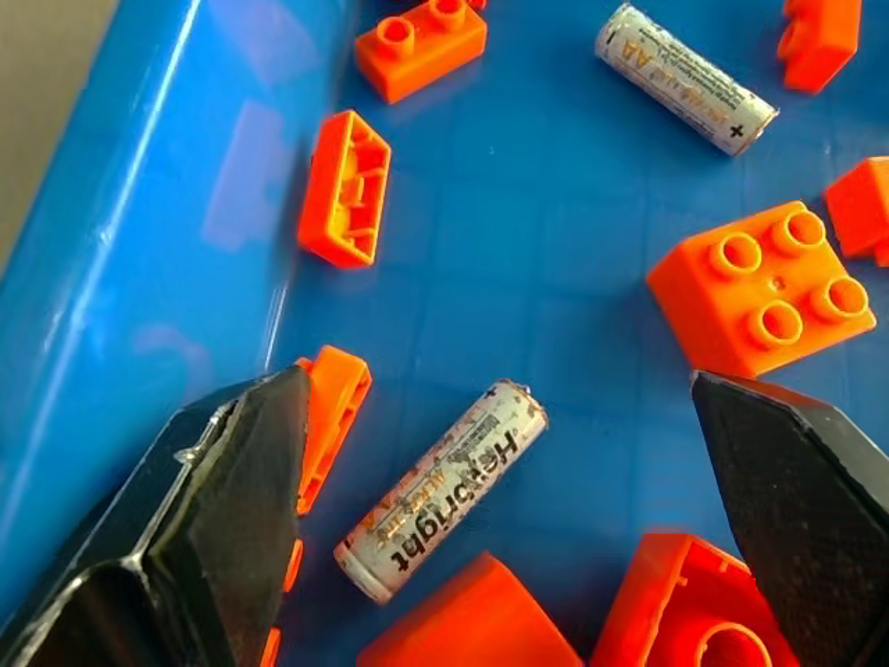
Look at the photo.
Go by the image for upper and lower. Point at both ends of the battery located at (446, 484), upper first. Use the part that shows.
(532, 394) and (352, 580)

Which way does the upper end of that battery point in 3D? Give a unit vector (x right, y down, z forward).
(0.70, -0.67, 0.24)

